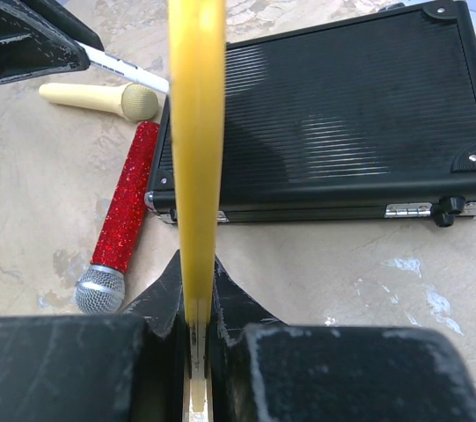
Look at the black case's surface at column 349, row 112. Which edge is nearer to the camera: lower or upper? the lower edge
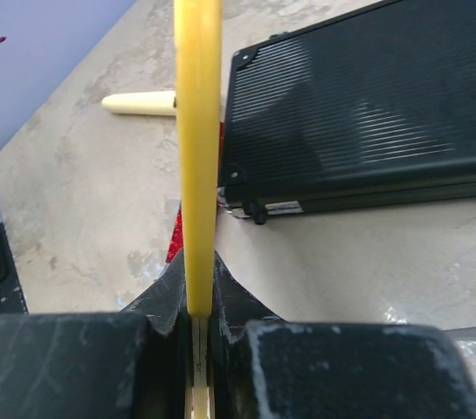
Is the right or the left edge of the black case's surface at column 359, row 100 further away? the left edge
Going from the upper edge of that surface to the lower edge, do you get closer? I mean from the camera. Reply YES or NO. YES
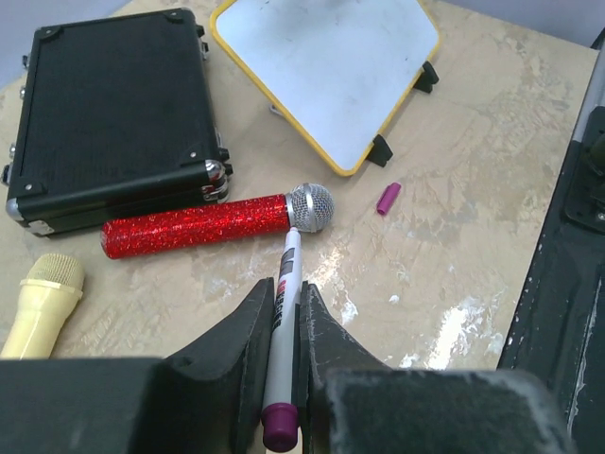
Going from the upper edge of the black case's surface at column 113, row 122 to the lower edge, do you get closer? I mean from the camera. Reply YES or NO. YES
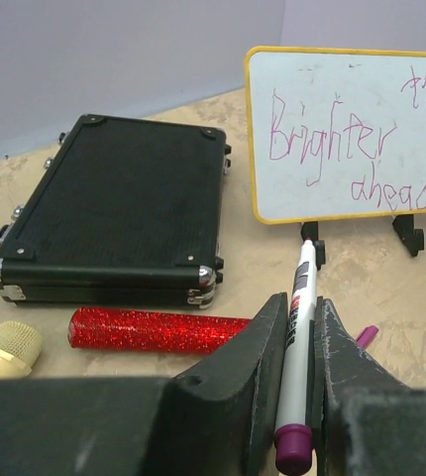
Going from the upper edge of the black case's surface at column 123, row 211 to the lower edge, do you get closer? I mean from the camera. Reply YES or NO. YES
